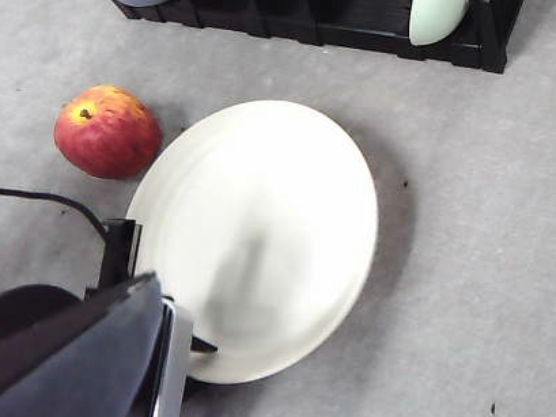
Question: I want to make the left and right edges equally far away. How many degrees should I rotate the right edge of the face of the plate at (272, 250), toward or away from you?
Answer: turn it away from me by 27°

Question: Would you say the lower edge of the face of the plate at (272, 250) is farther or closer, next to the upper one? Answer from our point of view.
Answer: closer

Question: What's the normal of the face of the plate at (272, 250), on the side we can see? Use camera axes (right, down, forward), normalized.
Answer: [-0.41, -0.41, -0.81]

